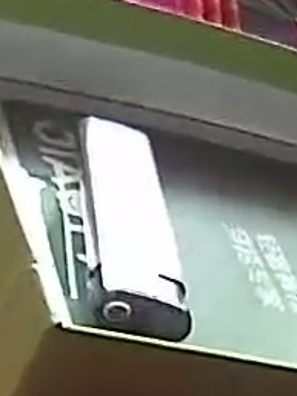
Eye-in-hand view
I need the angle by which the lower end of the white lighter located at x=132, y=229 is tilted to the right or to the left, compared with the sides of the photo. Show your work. Ends: lower x=150, y=345; upper x=111, y=112
Result: 9 degrees right
